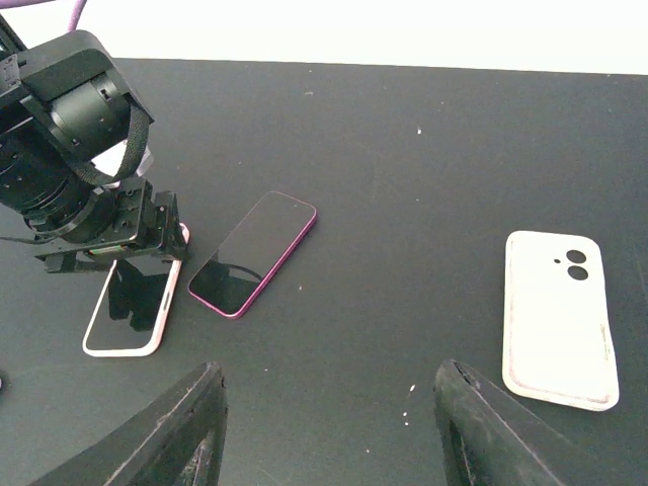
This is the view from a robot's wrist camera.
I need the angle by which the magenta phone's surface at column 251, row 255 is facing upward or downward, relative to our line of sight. 35° upward.
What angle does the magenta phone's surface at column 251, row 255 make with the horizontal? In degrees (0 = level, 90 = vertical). 1°.
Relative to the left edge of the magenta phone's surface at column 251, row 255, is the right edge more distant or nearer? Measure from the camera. Nearer.
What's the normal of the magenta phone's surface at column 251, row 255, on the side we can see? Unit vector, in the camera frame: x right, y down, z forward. (-0.18, -0.56, -0.81)
